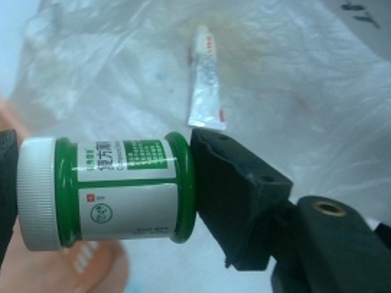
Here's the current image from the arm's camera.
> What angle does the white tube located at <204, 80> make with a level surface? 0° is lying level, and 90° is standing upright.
6°.
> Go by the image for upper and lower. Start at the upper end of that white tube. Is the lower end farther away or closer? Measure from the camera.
Closer.
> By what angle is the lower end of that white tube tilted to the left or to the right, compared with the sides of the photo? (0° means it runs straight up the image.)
1° right.
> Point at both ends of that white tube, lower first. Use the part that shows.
<206, 131> and <203, 26>
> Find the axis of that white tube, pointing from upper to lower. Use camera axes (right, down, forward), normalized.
(0.02, 0.87, -0.48)
